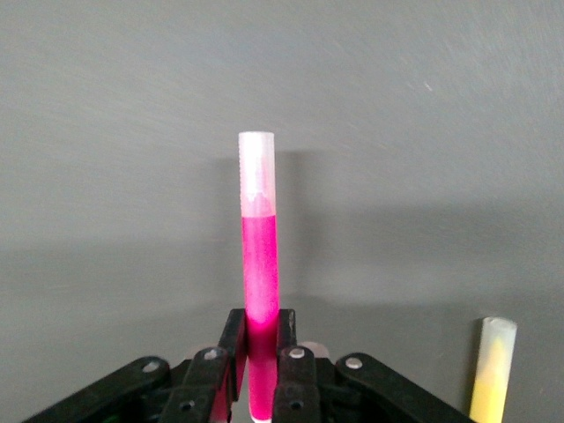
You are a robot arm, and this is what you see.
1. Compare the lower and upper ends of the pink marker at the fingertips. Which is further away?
the lower end
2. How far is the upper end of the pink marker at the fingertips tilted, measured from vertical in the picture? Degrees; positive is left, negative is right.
1
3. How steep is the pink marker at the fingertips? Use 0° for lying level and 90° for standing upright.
4 degrees
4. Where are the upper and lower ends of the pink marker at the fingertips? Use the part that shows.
257,132 and 263,421
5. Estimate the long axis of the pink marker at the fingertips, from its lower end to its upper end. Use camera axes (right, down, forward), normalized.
x=-0.01, y=-1.00, z=-0.09
